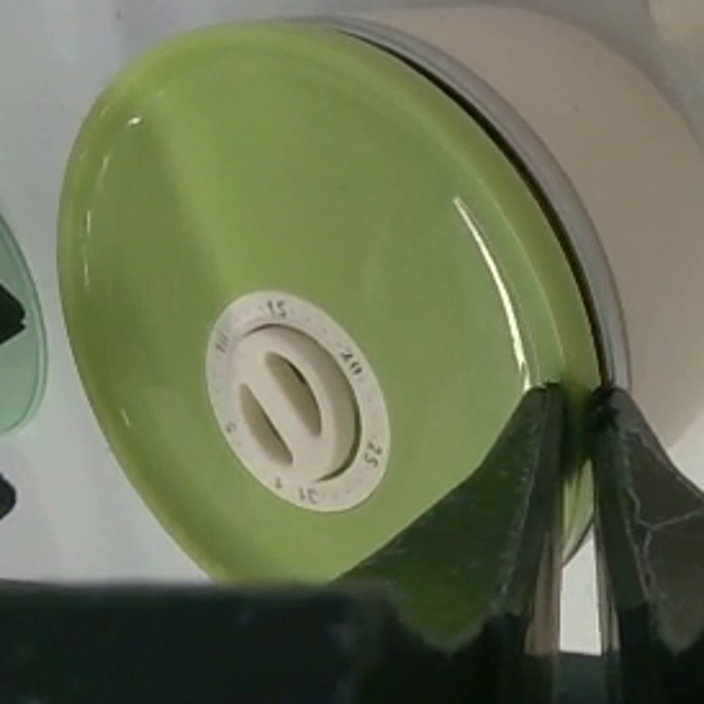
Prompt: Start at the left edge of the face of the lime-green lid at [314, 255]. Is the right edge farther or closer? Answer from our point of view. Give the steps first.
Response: Normal (right, down, forward): [-0.64, 0.34, -0.69]
Result: Closer

